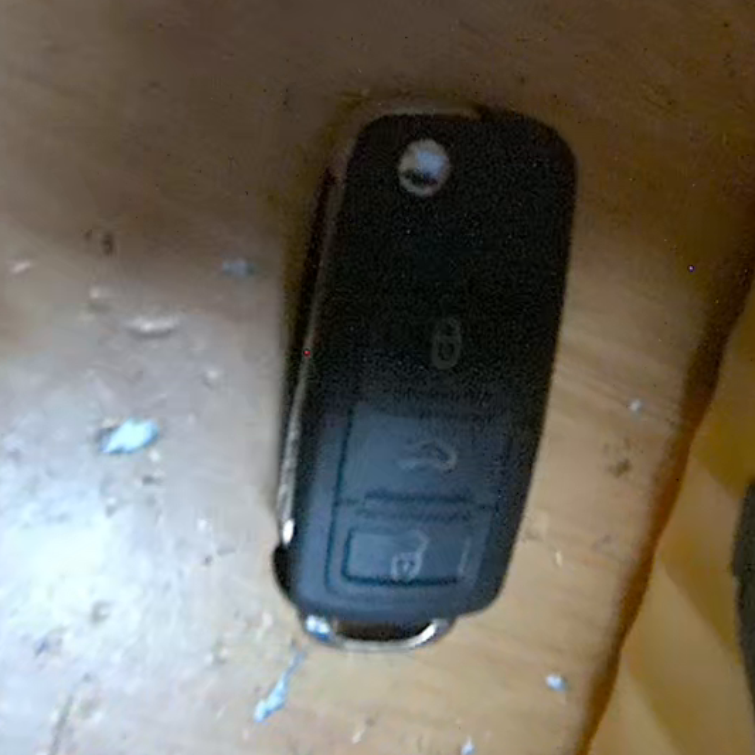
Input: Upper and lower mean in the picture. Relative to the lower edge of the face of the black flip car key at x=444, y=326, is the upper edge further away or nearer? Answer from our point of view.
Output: Nearer
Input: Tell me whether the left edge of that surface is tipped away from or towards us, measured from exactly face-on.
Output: Towards
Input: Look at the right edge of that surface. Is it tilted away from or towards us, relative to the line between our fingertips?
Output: Away
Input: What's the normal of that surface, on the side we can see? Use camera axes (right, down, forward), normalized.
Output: x=0.24, y=0.39, z=-0.89
